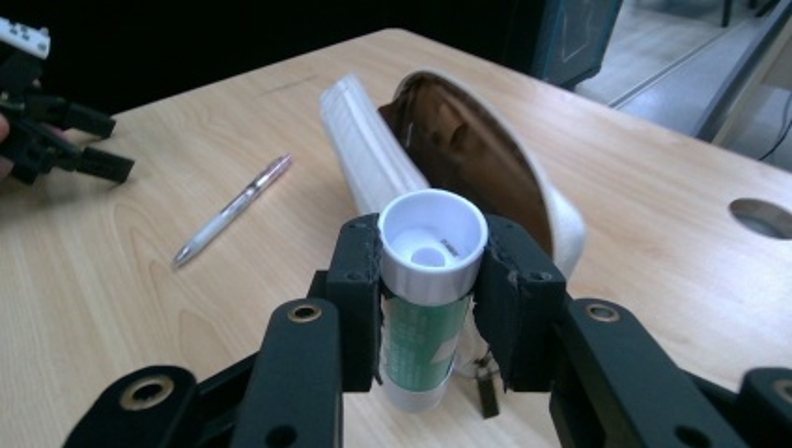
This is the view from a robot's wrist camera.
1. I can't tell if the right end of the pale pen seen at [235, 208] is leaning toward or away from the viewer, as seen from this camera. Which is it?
away
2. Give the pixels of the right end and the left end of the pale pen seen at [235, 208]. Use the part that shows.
[290, 156] and [175, 264]
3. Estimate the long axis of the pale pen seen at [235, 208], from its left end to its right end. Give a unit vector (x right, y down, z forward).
(0.40, -0.64, 0.66)
